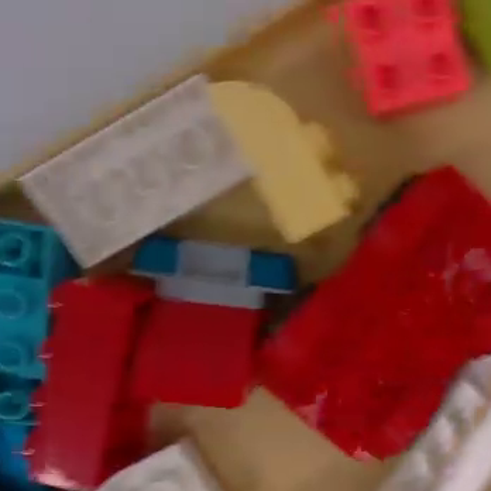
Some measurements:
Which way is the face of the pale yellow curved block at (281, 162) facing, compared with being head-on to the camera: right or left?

left

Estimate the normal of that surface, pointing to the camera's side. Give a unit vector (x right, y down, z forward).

x=-0.23, y=0.02, z=-0.97

